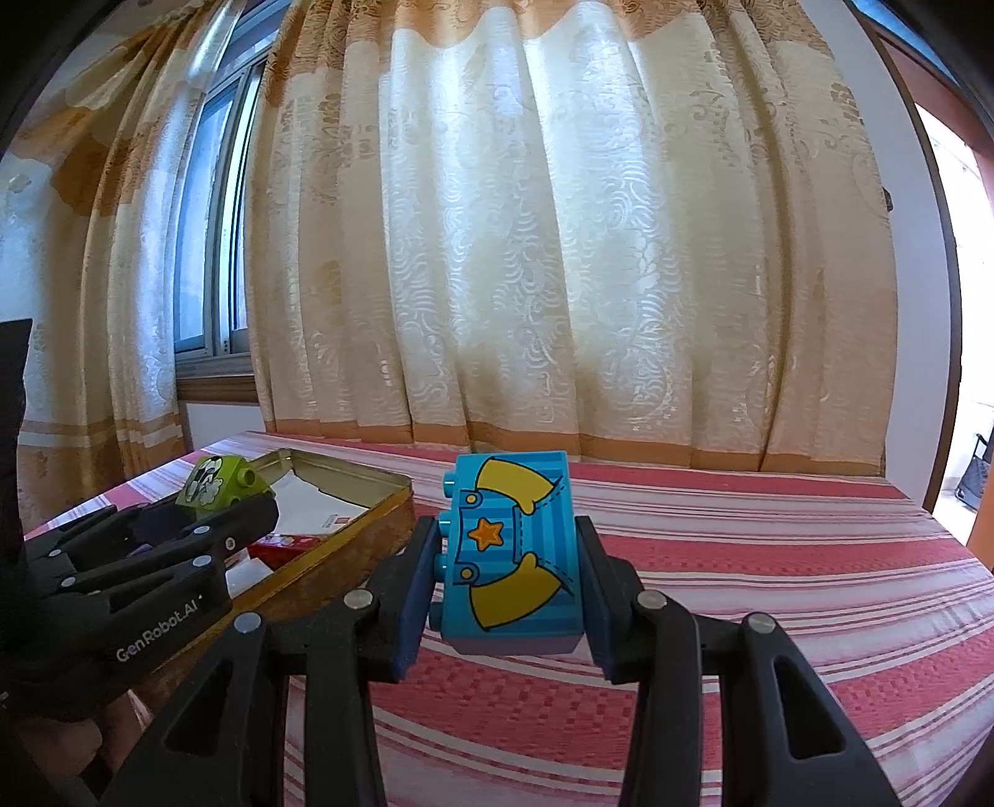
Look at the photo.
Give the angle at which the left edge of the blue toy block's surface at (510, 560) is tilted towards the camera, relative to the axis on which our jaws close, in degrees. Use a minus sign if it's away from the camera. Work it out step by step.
Normal (right, down, forward): [-0.08, -0.73, -0.68]
Line between the fingertips: [1.00, 0.00, -0.01]
Result: -5
